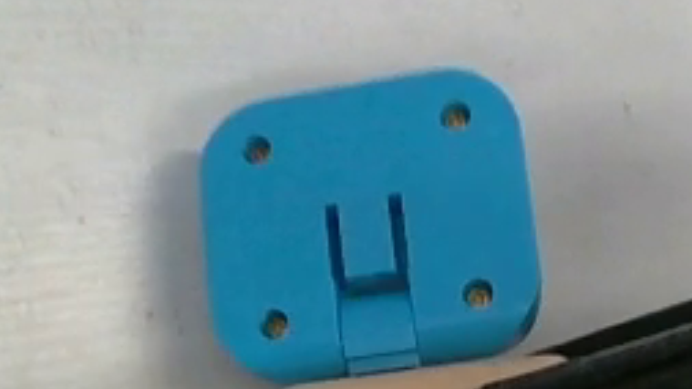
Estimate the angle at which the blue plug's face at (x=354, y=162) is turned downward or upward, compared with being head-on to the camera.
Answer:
24 degrees up
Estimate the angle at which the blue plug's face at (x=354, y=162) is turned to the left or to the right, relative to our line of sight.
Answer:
9 degrees left
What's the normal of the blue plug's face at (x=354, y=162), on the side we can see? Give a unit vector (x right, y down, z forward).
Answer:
[-0.15, -0.37, -0.91]
